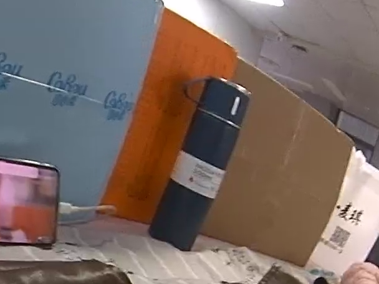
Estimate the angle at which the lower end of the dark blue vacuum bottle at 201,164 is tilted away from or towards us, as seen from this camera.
3 deg away.

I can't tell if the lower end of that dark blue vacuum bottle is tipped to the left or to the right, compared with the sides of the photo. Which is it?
Left.

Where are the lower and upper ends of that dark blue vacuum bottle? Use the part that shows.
166,244 and 231,82

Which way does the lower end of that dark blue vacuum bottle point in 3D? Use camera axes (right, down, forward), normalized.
x=-0.39, y=0.92, z=0.02

